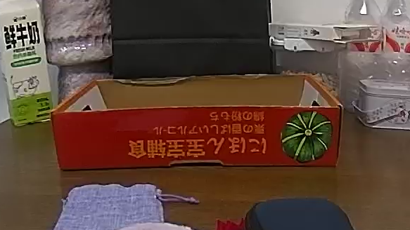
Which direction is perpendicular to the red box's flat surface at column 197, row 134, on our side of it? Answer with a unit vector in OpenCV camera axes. x=-0.02, y=0.27, z=-0.96
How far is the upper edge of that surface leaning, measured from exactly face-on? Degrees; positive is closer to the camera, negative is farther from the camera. 18
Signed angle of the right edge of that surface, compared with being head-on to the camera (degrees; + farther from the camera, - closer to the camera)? -2
